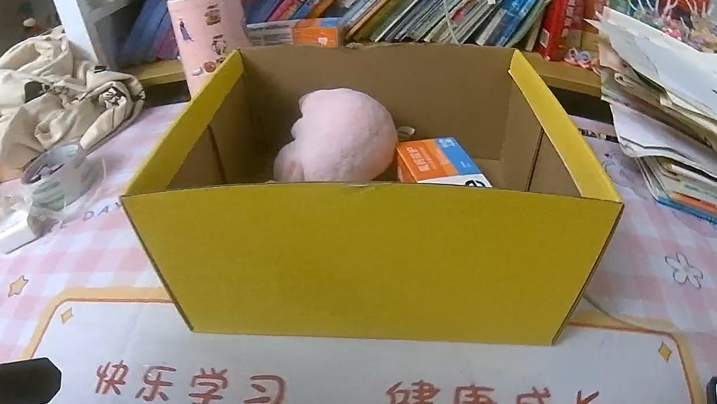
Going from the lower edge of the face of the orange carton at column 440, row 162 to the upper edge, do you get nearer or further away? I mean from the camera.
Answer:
further away
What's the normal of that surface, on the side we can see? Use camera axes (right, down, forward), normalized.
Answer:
[-0.05, -0.78, -0.63]
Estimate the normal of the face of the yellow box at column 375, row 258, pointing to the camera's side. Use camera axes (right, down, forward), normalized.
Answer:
[-0.05, 0.63, -0.77]
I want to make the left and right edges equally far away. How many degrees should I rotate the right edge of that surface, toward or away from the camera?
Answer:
turn it away from the camera by 3 deg
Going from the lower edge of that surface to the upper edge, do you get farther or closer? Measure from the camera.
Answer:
closer
